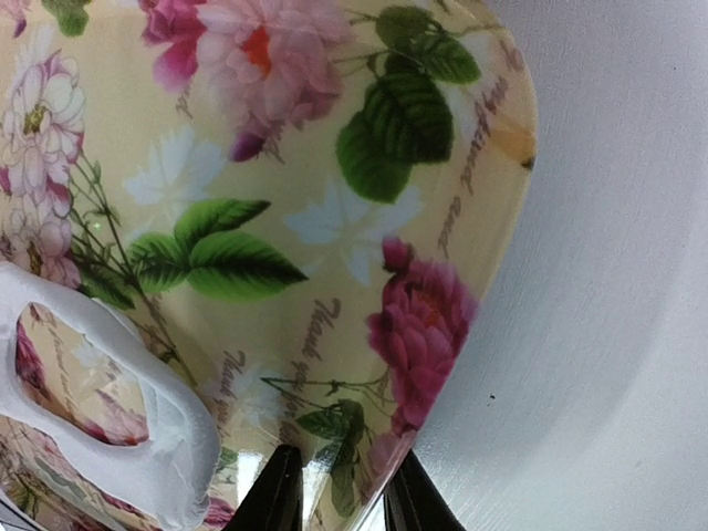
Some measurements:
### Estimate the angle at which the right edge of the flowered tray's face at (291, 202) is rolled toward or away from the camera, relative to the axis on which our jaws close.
toward the camera by 6 degrees

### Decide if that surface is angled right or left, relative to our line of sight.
left

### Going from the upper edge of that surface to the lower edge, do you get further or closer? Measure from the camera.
further

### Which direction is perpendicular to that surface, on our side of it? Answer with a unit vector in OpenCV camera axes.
[-0.09, 0.34, -0.94]

